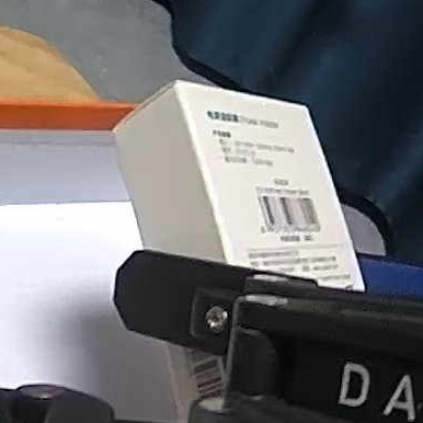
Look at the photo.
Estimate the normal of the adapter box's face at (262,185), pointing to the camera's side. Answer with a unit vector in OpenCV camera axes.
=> (0.69, -0.37, -0.62)
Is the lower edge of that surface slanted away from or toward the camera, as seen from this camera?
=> toward
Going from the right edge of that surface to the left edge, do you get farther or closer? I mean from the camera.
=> closer
